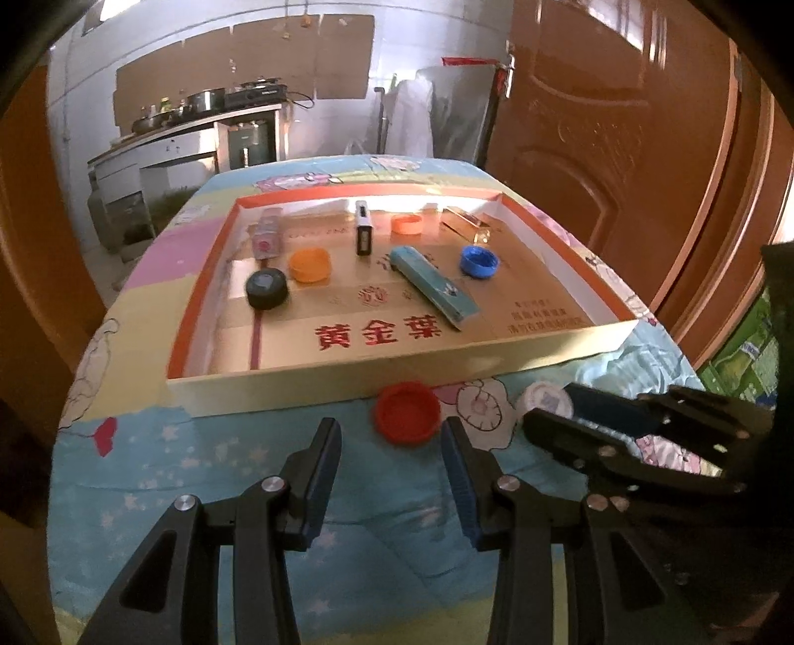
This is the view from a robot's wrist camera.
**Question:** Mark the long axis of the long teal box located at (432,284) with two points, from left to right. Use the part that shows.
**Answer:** (393,248) and (469,320)

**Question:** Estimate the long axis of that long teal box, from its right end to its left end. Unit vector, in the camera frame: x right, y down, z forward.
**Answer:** [-0.56, -0.65, 0.52]

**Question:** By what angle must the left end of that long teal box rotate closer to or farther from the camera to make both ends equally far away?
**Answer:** turn it closer to the camera by 33°

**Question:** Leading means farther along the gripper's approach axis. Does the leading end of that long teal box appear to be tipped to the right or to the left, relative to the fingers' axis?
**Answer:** left

